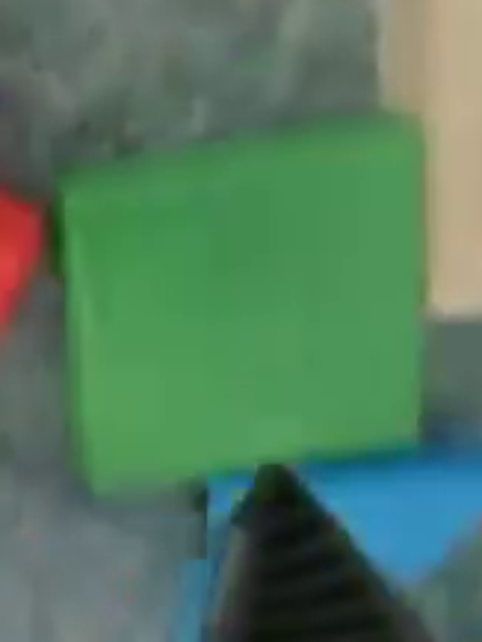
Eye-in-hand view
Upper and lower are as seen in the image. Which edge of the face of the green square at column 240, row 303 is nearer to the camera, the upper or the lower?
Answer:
the upper edge
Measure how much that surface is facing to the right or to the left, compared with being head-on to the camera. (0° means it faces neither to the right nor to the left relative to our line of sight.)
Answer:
to the right by 19 deg
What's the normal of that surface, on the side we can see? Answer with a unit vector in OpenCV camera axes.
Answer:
x=0.31, y=0.32, z=-0.89
